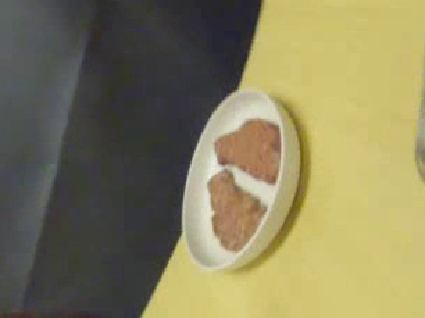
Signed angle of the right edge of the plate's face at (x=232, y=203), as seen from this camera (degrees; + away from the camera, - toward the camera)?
-51

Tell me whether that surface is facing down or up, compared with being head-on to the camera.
up

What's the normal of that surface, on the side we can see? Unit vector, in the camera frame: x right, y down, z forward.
(-0.79, -0.27, -0.55)

